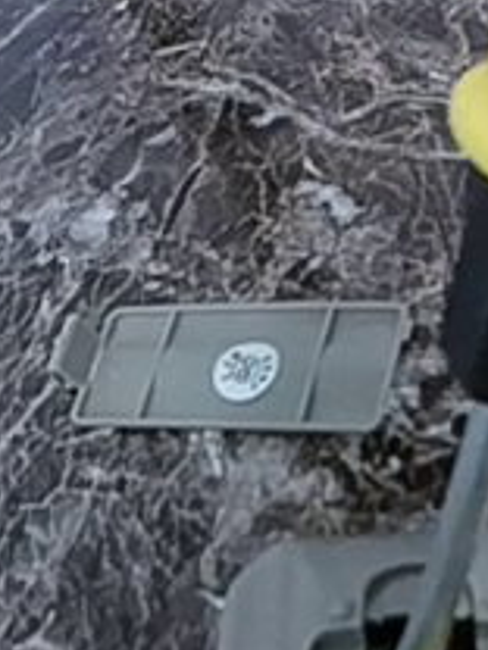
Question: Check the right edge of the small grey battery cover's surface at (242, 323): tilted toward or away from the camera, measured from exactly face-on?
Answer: Toward.

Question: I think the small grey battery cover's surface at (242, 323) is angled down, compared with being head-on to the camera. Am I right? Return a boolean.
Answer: False

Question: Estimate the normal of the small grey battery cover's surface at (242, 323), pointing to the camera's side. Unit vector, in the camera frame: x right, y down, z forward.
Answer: (-0.34, -0.59, -0.73)

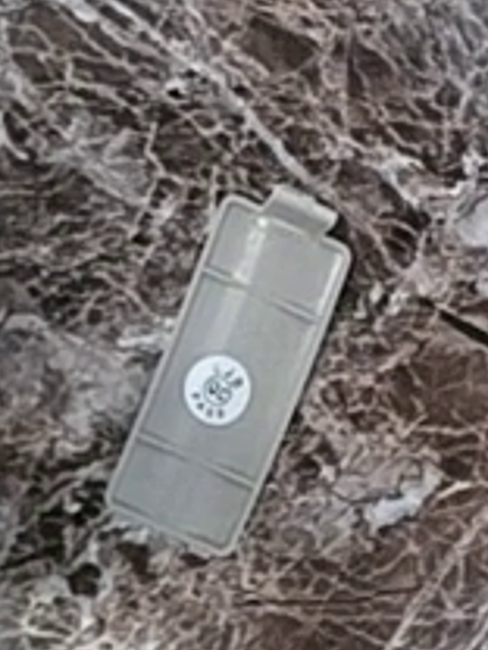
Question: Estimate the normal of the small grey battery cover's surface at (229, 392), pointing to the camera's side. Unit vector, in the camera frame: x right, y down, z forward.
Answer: (0.19, -0.02, -0.98)

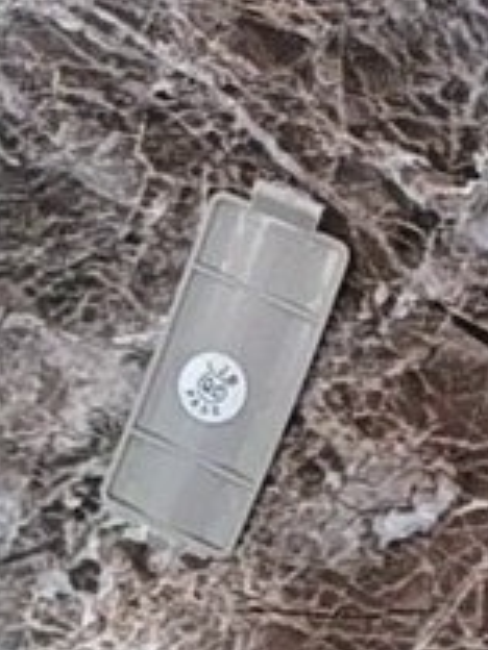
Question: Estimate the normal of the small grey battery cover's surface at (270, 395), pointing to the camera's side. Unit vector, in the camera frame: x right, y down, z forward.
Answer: (0.00, -0.08, -1.00)

